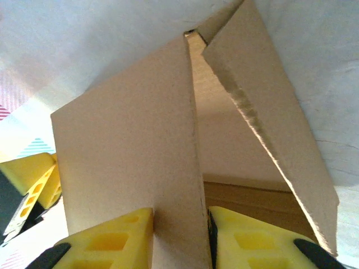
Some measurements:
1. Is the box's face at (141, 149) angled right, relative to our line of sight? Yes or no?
no
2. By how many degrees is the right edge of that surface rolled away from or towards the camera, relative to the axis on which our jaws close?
towards by 48 degrees
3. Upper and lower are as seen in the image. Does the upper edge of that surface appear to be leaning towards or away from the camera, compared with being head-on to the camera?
towards
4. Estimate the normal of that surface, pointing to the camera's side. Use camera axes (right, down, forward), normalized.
x=-0.74, y=0.09, z=-0.67
